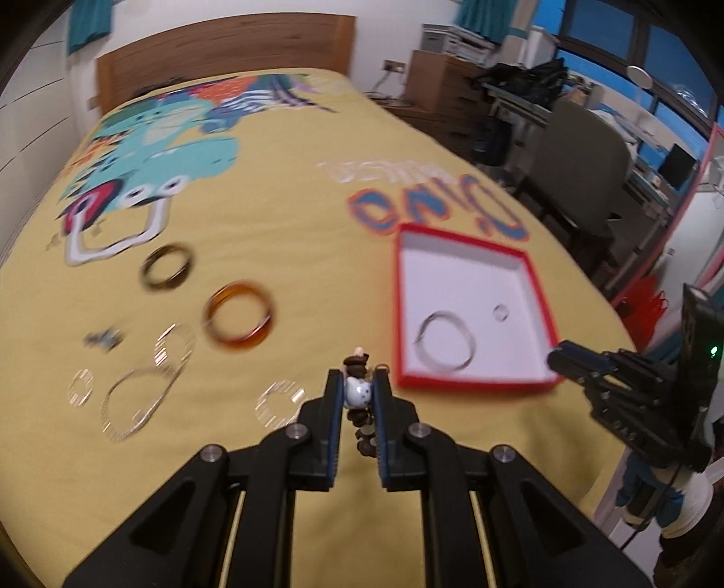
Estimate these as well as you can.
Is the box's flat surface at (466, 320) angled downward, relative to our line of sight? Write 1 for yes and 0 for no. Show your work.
Normal (right, down, forward): [0.14, -0.60, -0.79]
Result: 0
